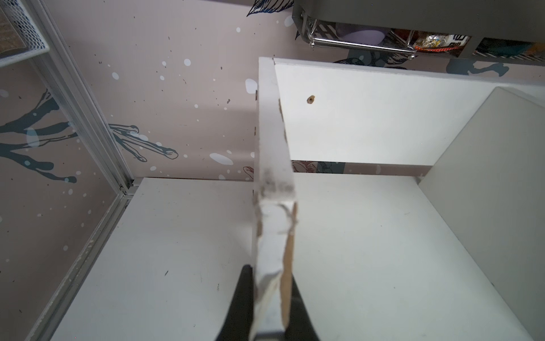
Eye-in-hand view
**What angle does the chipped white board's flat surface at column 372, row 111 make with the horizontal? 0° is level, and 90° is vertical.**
87°

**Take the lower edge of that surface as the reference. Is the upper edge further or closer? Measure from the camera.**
closer

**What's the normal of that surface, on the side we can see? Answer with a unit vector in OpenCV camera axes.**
[0.07, 0.66, -0.75]

